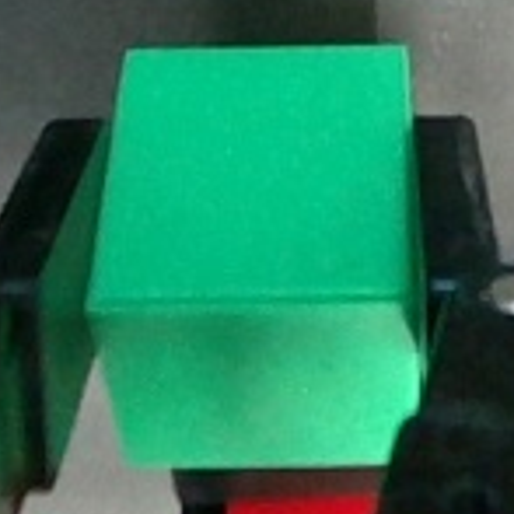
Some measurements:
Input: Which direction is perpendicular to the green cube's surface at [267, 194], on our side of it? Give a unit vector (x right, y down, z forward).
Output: (-0.07, -0.60, -0.79)
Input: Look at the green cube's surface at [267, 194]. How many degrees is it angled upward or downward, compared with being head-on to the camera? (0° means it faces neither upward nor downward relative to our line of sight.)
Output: Upward by 40 degrees.
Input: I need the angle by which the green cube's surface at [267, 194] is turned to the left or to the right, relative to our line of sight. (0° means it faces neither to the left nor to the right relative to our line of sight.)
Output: To the left by 4 degrees.
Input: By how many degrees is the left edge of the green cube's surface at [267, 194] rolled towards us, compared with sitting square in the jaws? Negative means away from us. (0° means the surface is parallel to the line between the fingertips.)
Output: 0
